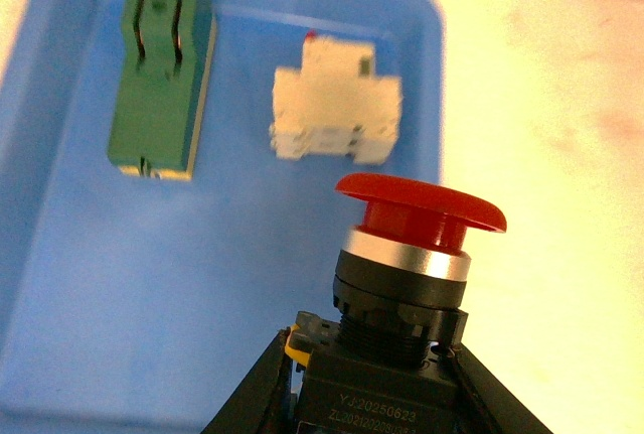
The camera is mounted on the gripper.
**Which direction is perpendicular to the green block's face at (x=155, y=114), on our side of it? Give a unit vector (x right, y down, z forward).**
[0.07, -0.25, -0.96]

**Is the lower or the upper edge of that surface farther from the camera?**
Upper

